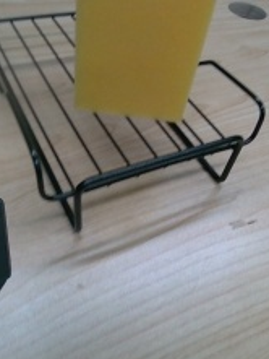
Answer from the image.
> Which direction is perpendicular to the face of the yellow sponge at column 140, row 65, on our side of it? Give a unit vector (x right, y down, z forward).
[0.02, 0.72, -0.70]
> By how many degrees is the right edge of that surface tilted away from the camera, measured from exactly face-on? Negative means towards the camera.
2
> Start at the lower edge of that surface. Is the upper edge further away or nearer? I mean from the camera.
nearer
